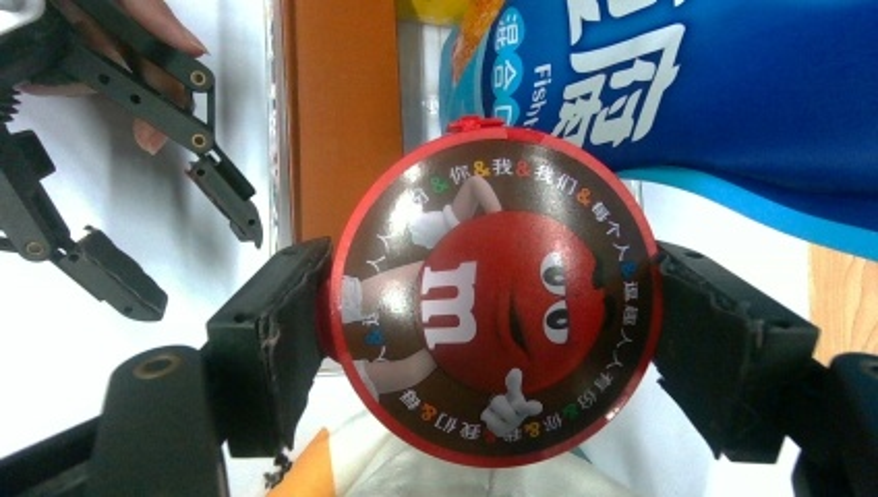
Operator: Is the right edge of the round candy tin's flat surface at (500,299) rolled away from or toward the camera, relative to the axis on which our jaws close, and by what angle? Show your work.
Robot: Normal (right, down, forward): (0.05, 0.07, -1.00)
Line between the fingertips: (1.00, 0.01, 0.01)
Result: away from the camera by 2 degrees
